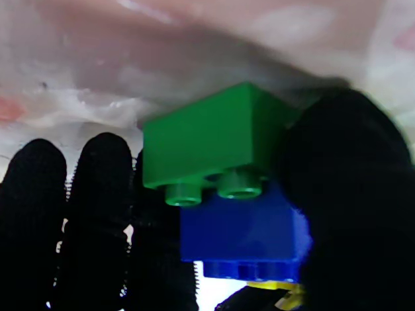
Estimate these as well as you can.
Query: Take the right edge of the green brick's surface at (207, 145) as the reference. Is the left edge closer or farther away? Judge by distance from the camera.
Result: Farther away.
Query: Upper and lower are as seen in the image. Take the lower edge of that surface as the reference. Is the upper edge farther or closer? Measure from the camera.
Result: Farther.
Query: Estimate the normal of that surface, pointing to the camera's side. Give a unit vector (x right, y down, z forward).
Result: (-0.51, -0.10, -0.86)
